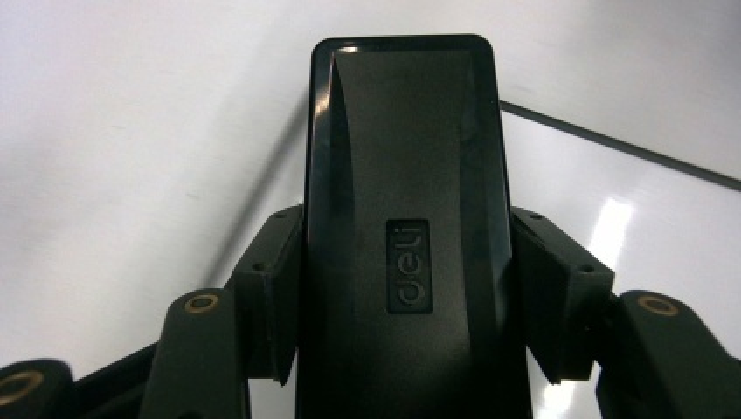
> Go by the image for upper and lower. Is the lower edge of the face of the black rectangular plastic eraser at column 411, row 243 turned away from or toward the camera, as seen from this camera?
toward
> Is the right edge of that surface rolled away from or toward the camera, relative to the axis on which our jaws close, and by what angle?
toward by 2 deg
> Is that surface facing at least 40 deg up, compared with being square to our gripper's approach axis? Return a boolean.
false
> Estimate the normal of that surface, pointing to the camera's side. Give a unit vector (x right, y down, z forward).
(-0.03, -0.24, -0.97)
